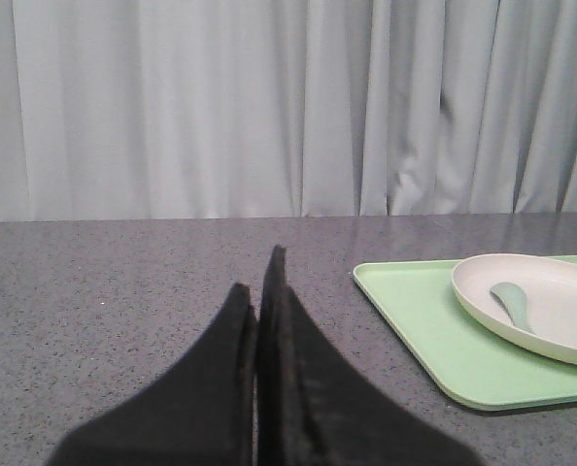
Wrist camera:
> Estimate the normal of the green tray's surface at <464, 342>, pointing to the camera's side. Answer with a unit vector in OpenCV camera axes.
[0.06, -0.93, -0.35]
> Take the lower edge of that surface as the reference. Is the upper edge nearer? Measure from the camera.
no
